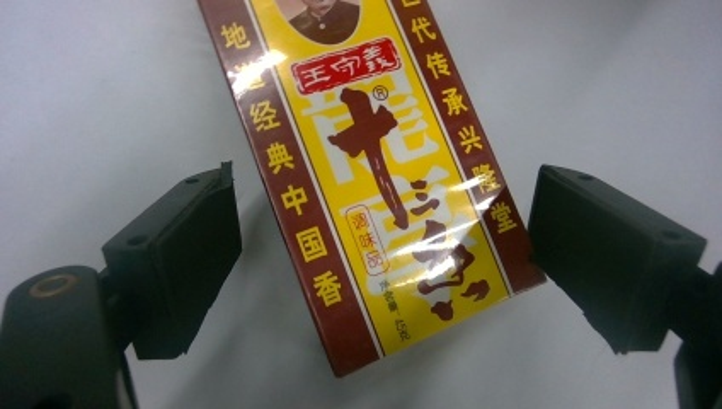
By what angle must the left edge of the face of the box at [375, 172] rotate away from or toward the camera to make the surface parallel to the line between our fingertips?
turn it away from the camera by 8 degrees

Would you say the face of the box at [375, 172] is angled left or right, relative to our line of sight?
right

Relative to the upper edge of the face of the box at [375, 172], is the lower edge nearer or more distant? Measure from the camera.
nearer

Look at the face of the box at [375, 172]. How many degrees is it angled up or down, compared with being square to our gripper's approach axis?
up by 25 degrees

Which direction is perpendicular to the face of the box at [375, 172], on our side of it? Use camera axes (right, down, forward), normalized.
[0.14, -0.13, -0.98]

